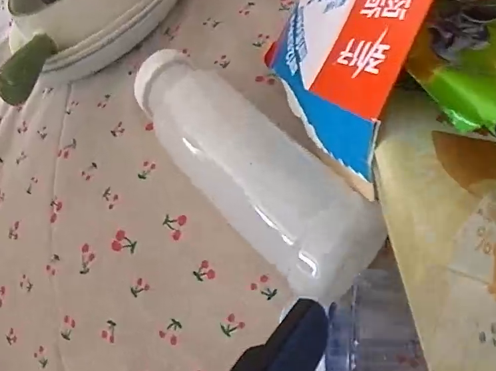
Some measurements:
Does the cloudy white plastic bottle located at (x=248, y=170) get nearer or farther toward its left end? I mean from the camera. farther
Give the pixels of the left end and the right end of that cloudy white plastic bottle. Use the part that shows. (x=147, y=58) and (x=361, y=273)
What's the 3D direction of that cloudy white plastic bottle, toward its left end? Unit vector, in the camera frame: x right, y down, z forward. (-0.62, -0.58, 0.53)
